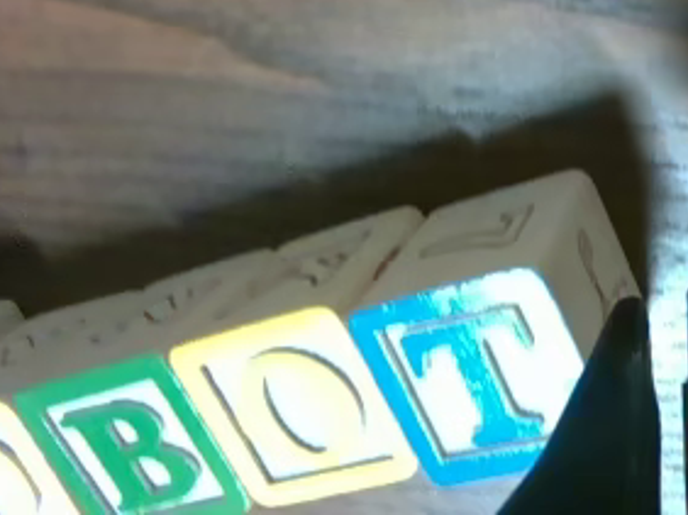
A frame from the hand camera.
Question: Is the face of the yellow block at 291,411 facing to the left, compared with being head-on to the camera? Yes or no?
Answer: Yes

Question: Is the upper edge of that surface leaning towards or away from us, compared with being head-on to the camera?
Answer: Towards

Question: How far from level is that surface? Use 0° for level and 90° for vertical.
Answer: 2 deg

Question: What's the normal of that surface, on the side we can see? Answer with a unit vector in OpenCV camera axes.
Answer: x=-0.42, y=0.50, z=-0.76

